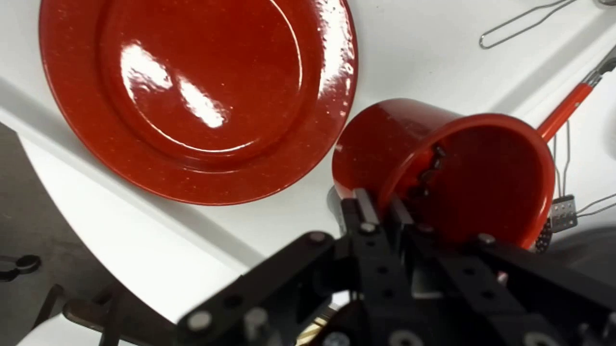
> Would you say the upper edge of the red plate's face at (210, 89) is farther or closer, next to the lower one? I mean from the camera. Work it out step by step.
Normal (right, down, forward): [0.09, 0.42, -0.90]
Result: closer
